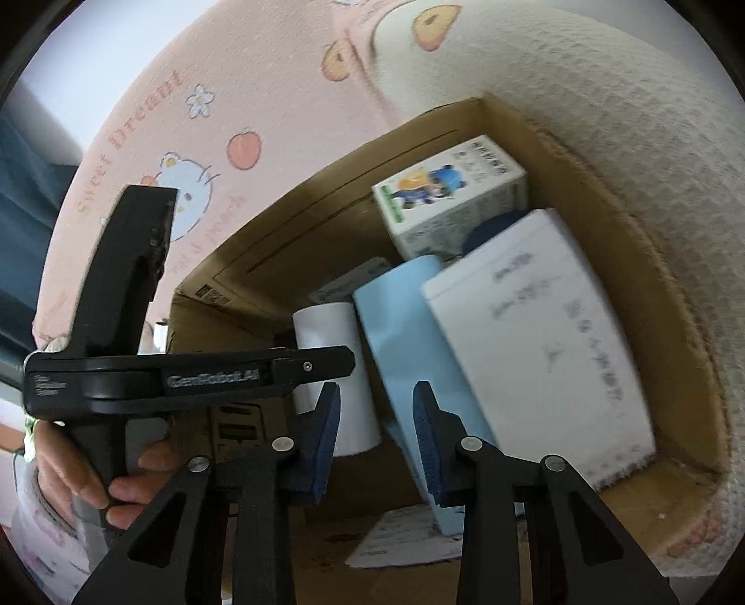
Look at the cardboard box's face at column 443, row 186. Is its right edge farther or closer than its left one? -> closer
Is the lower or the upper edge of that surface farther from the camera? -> upper
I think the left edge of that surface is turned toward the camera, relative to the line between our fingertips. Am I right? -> no
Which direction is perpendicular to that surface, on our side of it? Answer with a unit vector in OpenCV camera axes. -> [-0.43, -0.36, -0.83]
